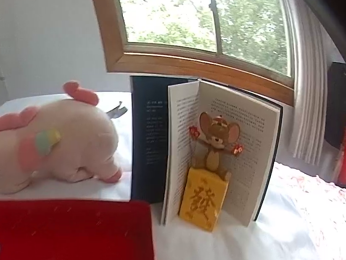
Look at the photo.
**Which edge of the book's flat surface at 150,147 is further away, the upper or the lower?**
lower

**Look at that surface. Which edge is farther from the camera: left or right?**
right

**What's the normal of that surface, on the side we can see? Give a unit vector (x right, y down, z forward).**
[0.57, 0.31, -0.76]

